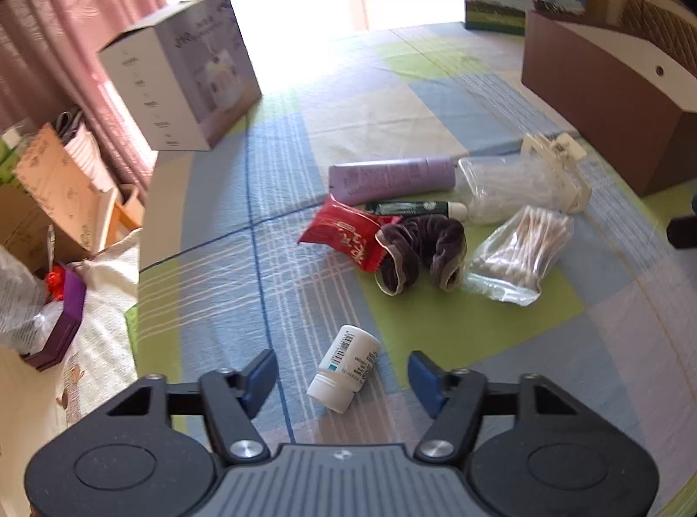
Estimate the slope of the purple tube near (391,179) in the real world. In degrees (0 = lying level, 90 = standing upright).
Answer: 8 degrees
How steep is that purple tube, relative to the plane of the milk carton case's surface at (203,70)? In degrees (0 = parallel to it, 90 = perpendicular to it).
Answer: 70 degrees
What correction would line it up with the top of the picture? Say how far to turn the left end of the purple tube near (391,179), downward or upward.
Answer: turn it upward by 8 degrees
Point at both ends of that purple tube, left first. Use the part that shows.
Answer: (329,188) and (454,171)
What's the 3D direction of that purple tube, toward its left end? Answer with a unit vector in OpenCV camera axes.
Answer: [-0.96, 0.10, 0.27]
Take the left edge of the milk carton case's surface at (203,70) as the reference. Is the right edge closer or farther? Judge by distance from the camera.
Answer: farther
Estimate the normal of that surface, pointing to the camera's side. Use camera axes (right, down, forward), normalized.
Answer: [0.92, 0.24, -0.30]
